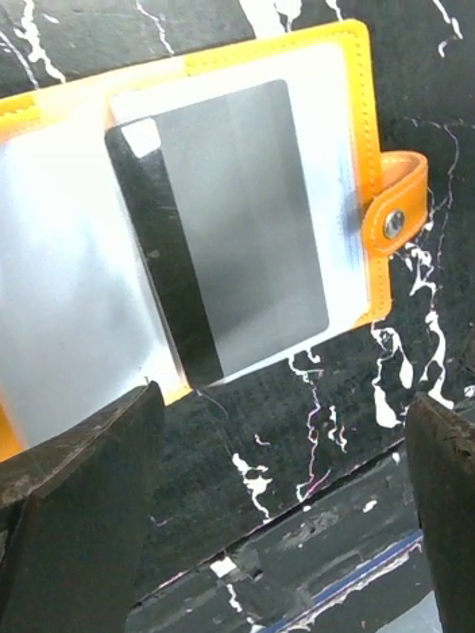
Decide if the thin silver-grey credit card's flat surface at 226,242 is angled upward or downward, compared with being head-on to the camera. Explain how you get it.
Normal (right, down, forward): [0.37, 0.37, -0.85]
Result: down

